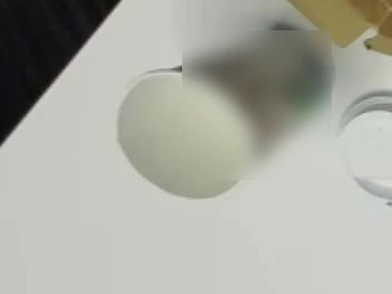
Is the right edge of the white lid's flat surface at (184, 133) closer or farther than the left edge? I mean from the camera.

closer

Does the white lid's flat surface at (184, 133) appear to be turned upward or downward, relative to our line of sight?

downward

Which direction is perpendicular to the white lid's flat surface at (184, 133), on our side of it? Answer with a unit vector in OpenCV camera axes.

(-0.61, 0.43, -0.67)

